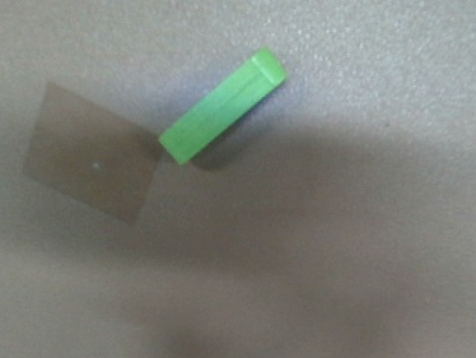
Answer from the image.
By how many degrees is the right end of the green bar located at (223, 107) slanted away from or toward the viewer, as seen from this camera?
8 degrees toward the viewer.
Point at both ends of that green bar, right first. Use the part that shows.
(278, 60) and (170, 153)
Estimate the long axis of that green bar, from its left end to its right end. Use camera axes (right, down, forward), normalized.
(0.77, -0.61, -0.21)
